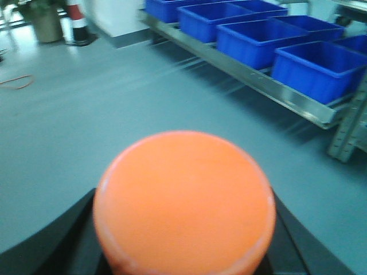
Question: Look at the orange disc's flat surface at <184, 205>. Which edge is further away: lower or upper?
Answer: The upper edge

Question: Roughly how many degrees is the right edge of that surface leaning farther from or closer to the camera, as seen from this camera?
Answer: Farther from the camera by 1 degree

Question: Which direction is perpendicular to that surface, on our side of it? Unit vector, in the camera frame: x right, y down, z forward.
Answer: [0.01, -0.69, -0.72]

